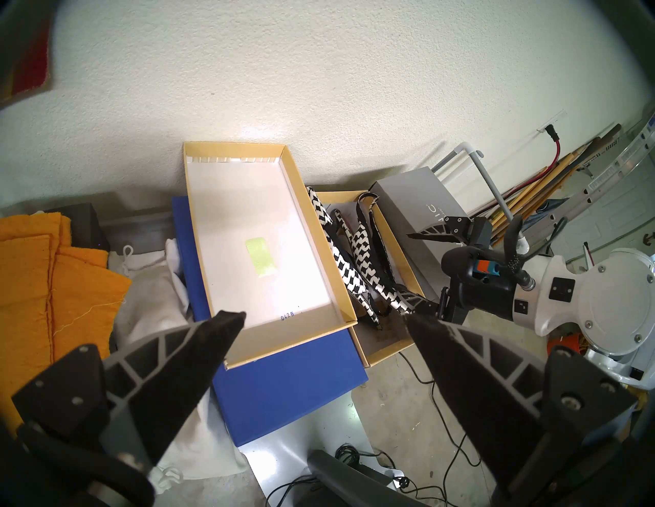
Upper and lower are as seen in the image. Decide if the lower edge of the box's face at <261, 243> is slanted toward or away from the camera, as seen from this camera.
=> toward the camera
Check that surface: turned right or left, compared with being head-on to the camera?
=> right
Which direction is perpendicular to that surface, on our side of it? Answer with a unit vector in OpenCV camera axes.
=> x=0.38, y=-0.43, z=-0.82
